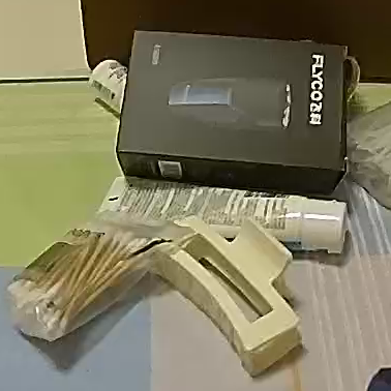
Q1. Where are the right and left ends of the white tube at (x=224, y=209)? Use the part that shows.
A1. (x=346, y=225) and (x=101, y=192)

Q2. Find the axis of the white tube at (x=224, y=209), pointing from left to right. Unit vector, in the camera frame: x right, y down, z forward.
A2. (0.91, 0.12, -0.39)

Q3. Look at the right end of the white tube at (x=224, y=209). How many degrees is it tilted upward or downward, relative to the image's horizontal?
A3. 8 degrees downward

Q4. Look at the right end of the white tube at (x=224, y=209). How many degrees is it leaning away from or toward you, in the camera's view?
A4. 21 degrees toward me

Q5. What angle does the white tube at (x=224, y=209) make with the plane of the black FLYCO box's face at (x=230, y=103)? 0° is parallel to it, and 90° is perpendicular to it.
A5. 16 degrees

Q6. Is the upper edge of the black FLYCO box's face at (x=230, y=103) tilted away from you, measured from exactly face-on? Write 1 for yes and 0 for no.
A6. 1

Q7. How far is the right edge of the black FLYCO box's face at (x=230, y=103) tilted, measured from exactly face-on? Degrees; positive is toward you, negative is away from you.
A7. 1

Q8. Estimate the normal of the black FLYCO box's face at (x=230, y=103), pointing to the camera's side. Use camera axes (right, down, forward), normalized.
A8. (-0.06, -0.29, -0.95)

